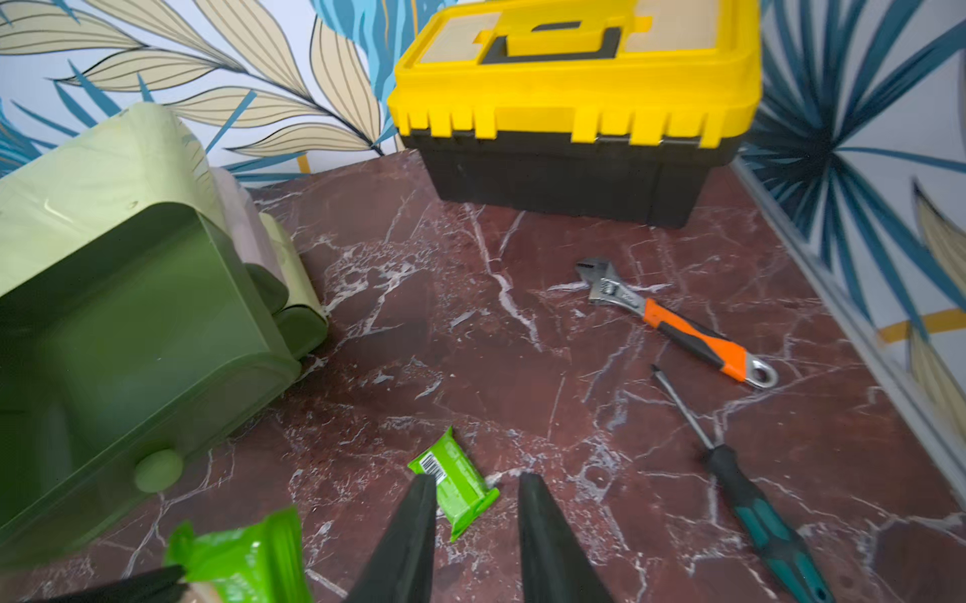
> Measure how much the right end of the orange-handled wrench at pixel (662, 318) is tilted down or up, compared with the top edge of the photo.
down by 31°
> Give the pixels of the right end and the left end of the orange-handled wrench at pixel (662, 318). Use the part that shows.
(774, 385) and (575, 267)
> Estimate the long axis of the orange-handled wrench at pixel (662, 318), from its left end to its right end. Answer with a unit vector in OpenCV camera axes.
[0.69, 0.51, -0.51]
